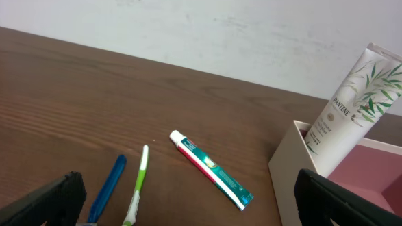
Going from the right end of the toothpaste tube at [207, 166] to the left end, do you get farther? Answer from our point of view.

Yes

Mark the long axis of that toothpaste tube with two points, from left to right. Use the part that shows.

[171, 132] and [248, 203]

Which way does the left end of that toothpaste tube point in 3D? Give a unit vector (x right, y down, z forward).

x=-0.72, y=-0.58, z=0.37

